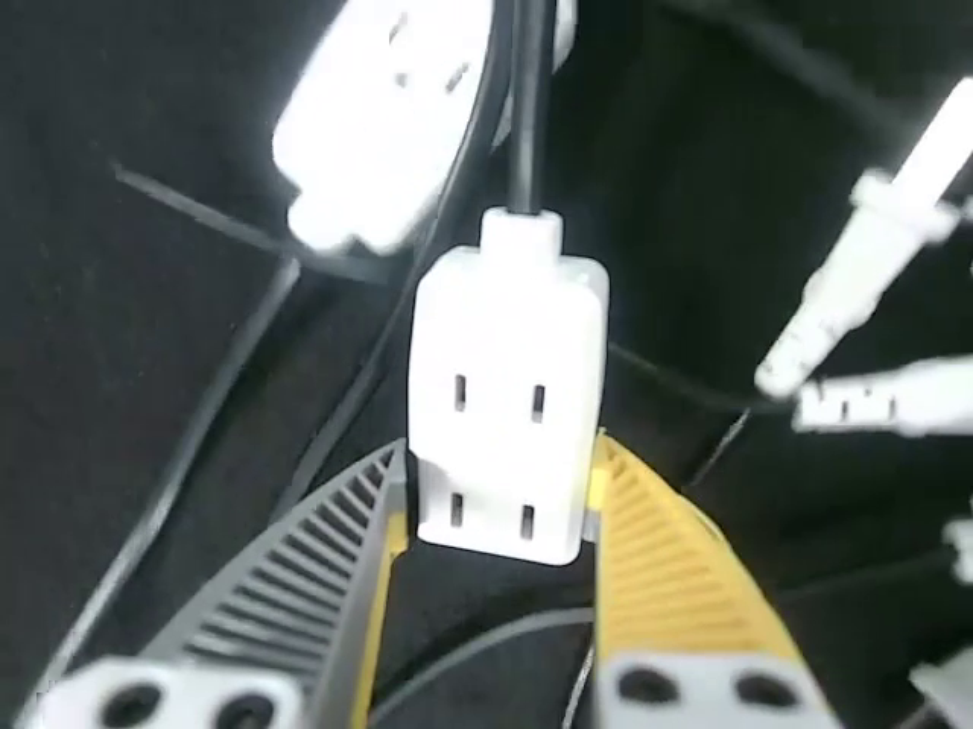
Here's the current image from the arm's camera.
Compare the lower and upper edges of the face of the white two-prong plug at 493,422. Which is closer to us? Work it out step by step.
Normal (right, down, forward): (-0.23, 0.35, -0.91)
Result: upper
